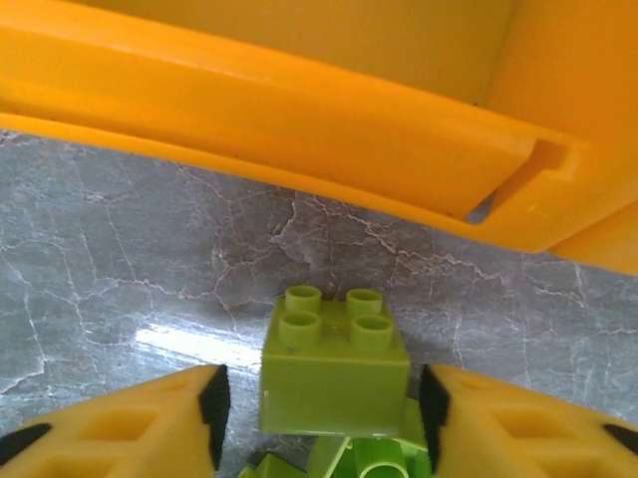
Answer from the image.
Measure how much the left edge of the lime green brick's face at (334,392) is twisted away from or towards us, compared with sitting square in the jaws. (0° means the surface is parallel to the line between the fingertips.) away by 4°
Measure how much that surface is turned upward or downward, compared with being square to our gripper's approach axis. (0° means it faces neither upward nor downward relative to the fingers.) up by 16°
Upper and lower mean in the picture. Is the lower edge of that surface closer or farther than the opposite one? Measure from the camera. farther
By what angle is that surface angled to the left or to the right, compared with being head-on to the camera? left by 3°
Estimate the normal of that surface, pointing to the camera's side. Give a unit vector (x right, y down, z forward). x=-0.08, y=0.18, z=-0.98
